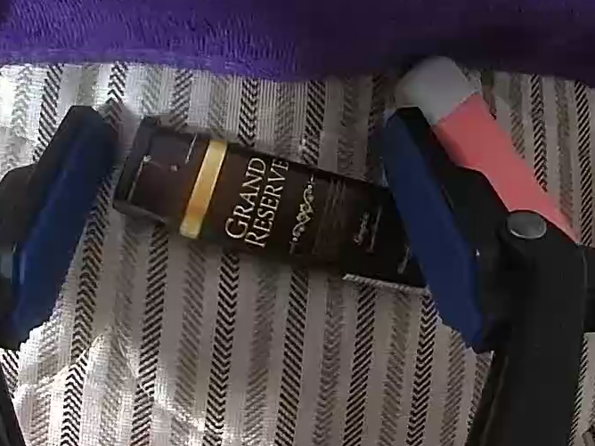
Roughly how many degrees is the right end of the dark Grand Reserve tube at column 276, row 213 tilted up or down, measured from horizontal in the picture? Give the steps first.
Ends: right column 434, row 254; left column 122, row 158
Result: 17 deg down
